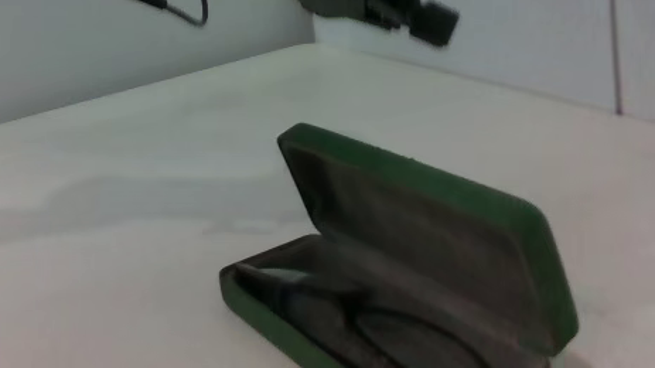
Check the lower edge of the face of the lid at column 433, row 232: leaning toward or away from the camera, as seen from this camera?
Away from the camera
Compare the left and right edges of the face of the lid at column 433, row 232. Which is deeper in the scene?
The left edge
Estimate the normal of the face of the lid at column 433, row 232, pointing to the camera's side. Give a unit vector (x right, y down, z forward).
x=-0.71, y=0.58, z=-0.40
